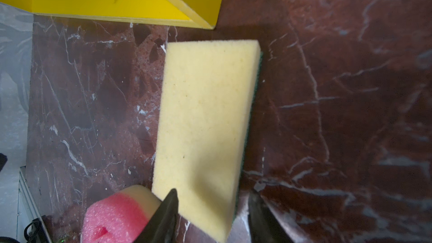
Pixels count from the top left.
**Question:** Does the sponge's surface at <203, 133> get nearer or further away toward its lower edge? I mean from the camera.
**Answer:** Further away.

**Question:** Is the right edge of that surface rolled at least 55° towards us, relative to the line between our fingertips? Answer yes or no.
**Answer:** No.

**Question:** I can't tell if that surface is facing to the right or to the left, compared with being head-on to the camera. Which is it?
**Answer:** Left.

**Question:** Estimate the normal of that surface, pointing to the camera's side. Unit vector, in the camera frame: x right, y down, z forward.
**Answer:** [-0.47, 0.09, -0.88]

